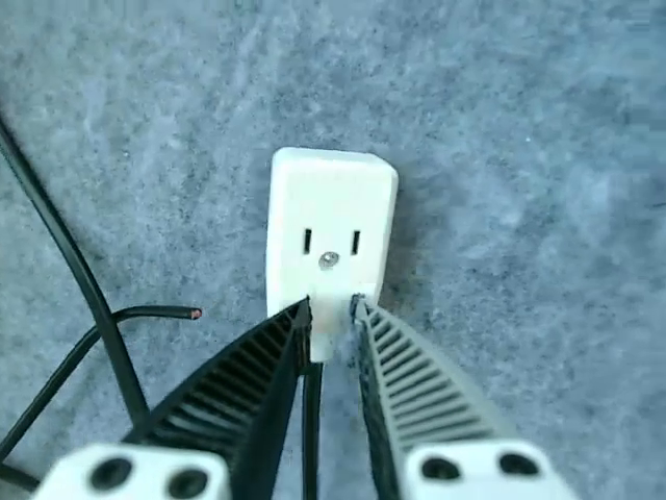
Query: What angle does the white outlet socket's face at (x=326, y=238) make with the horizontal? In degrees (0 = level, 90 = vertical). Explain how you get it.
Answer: Normal (right, down, forward): (-0.08, 0.45, -0.89)
Up: (-0.12, 0.31, -0.94)
Result: 9 deg
